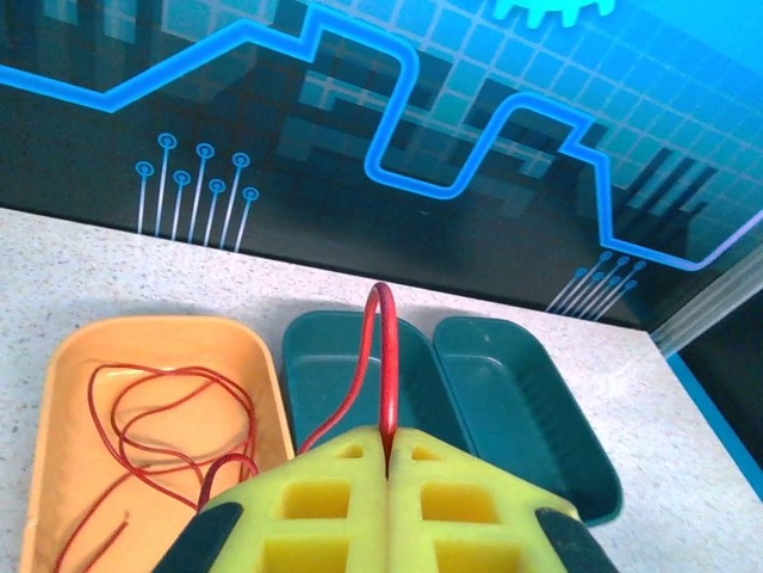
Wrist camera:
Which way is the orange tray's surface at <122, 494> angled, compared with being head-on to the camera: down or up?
Up

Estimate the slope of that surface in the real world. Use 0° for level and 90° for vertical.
2 degrees

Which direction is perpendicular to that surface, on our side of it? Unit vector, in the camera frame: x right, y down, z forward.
[0.40, -0.66, -0.63]

